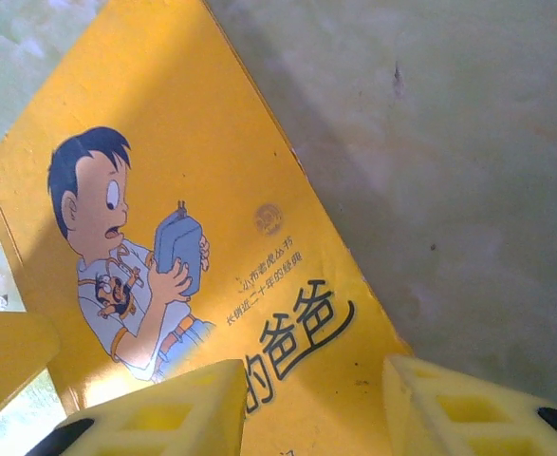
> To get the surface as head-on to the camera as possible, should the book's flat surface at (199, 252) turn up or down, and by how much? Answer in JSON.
{"turn": "up", "degrees": 4}
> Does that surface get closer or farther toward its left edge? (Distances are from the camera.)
farther
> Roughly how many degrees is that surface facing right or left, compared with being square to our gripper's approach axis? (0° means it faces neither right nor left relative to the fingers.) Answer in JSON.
{"direction": "left", "degrees": 25}
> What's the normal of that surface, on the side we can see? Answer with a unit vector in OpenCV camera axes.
x=-0.46, y=0.00, z=-0.89
